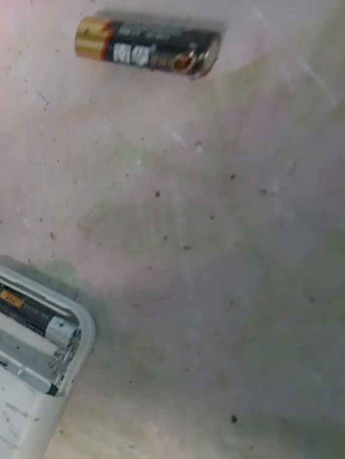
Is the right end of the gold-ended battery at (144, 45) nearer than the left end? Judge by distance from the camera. yes
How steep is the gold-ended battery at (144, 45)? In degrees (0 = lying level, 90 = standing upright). 0 degrees
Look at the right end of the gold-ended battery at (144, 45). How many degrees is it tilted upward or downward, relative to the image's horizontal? 8 degrees down
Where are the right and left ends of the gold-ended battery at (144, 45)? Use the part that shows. (217, 55) and (75, 36)
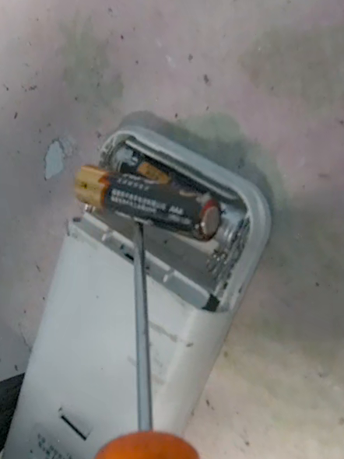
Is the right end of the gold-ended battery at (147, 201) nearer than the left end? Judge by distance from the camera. yes
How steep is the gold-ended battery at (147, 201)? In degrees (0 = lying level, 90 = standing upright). 11 degrees
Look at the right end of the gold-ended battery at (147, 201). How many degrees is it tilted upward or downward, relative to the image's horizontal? 16 degrees down
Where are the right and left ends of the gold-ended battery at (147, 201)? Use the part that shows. (219, 222) and (74, 181)
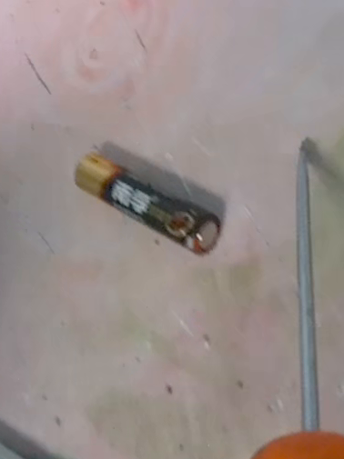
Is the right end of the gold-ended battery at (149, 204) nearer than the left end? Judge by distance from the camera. yes
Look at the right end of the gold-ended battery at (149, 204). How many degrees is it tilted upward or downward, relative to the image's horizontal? 29 degrees down
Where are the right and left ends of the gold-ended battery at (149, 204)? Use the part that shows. (216, 241) and (77, 165)
